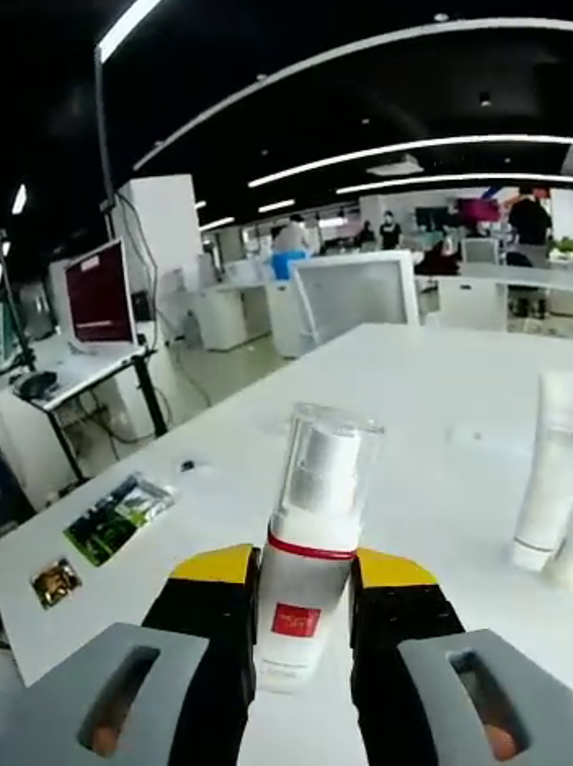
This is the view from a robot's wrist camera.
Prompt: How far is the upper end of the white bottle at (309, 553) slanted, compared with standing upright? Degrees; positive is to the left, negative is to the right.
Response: -23

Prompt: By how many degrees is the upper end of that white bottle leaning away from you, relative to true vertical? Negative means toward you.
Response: 19

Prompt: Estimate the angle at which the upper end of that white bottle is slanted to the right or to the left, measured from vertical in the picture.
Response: 13° to the right

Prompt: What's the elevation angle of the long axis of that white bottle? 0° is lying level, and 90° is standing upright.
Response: 61°

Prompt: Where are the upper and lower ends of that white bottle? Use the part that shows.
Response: (339, 410) and (274, 691)

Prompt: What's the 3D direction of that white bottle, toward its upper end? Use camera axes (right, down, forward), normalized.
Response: x=0.18, y=-0.98, z=-0.01

